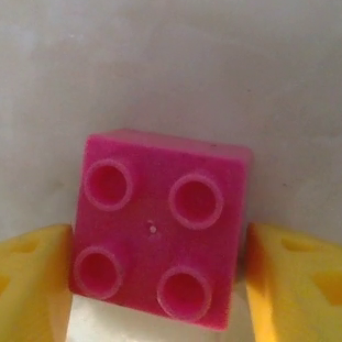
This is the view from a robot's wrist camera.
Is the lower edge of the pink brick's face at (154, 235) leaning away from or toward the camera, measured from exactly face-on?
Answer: away from the camera
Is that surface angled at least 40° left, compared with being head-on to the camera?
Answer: no
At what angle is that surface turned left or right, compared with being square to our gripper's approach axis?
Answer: 16° left
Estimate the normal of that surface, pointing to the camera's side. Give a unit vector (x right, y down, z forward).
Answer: [-0.22, 0.16, -0.96]
